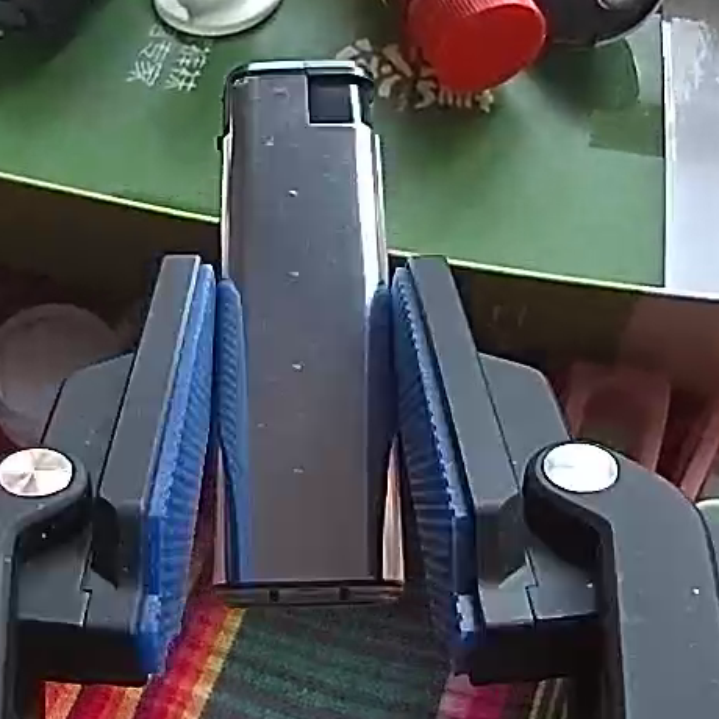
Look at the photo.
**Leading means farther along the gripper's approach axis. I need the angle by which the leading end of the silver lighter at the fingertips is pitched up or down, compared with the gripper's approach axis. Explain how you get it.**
Ends: upper (294, 58); lower (311, 601)
Axis, lower to upper (right, down, forward): (-0.06, -0.93, 0.35)
Fingers: (-0.07, -0.55, 0.83)
Result: up by 36°

